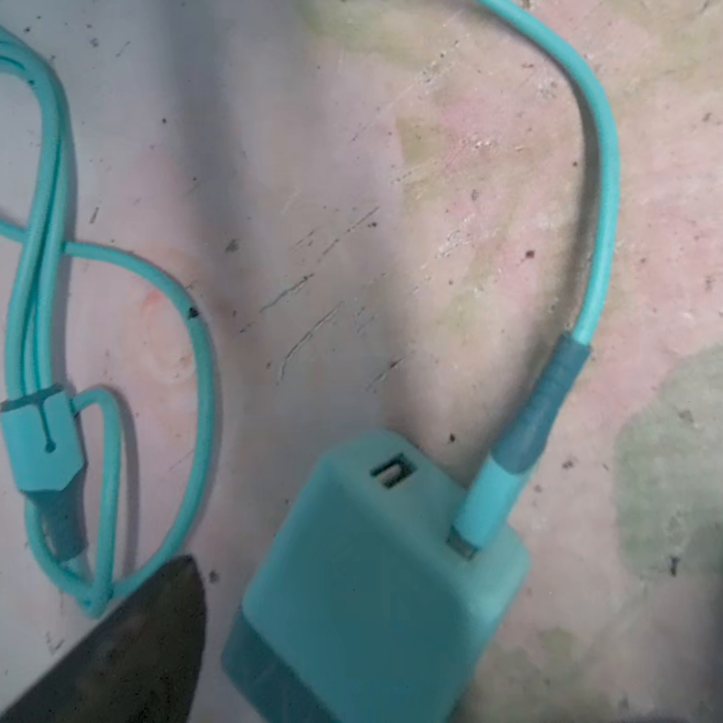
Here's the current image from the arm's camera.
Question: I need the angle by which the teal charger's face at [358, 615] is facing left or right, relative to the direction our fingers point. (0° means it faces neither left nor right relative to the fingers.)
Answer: 24° left

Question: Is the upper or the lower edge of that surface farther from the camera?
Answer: Lower

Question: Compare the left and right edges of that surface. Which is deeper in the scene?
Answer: Left

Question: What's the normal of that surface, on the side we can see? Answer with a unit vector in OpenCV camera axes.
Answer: [-0.52, 0.14, -0.84]

